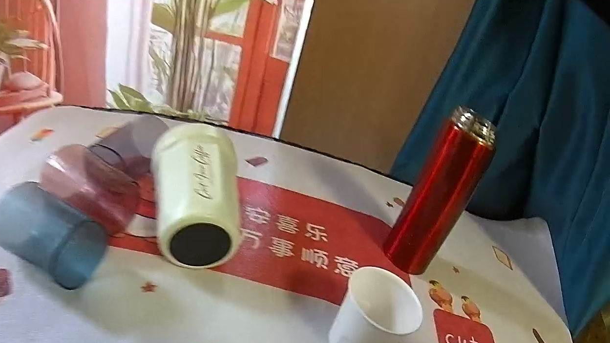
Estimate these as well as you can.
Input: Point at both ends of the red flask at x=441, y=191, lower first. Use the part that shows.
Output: x=399, y=268 and x=476, y=113
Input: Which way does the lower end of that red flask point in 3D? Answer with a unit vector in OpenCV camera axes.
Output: x=-0.26, y=0.87, z=0.41
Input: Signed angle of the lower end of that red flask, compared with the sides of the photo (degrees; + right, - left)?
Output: -27
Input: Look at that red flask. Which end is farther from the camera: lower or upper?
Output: Lower
